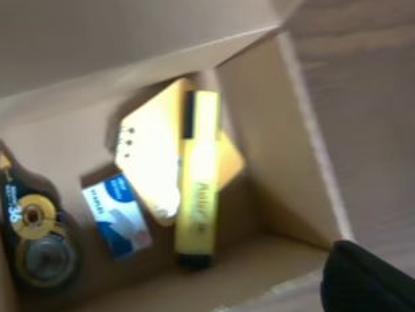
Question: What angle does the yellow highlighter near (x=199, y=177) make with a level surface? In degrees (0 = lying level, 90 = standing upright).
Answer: 3°

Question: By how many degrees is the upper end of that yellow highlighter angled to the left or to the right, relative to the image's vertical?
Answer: 3° right

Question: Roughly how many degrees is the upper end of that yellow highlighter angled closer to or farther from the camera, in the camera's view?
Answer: 3° closer

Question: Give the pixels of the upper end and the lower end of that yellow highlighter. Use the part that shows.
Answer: (x=204, y=91) and (x=193, y=268)

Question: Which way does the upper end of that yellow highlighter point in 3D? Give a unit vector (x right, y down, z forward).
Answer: [0.07, -1.00, -0.01]

